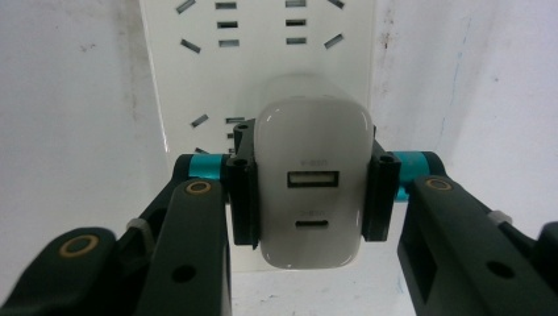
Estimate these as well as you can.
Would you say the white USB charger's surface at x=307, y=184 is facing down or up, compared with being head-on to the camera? Down
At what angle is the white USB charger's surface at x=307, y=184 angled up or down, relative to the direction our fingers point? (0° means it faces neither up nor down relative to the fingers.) Down by 1°
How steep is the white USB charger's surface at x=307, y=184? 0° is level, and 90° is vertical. 2°
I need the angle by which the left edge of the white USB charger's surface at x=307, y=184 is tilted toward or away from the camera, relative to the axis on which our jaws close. 0°
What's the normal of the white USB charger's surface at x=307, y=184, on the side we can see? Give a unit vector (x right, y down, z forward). (0.01, 0.32, -0.95)
